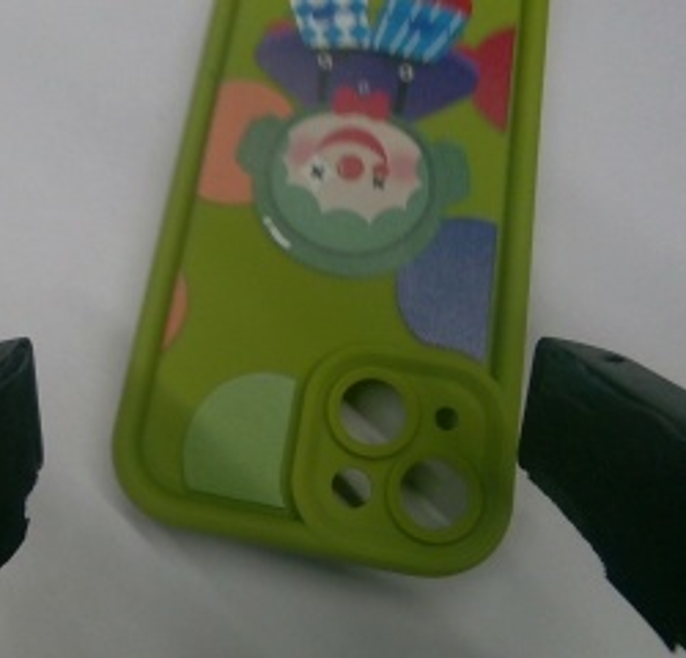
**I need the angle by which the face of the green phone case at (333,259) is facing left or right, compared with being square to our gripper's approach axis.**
left by 4°

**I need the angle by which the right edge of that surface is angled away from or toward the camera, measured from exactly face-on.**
away by 7°

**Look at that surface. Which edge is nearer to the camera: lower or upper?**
lower

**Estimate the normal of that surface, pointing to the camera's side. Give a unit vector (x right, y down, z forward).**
(0.13, -0.24, -0.96)

